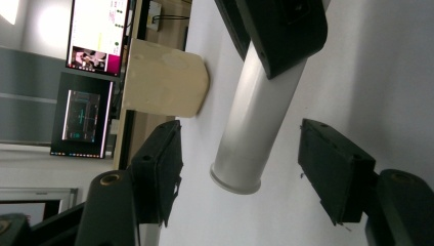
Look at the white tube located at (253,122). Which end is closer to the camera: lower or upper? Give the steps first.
Ends: lower (227,190); upper (280,52)
Axis, upper to lower (right, down, forward): x=-0.30, y=0.91, z=0.30
Result: Upper.
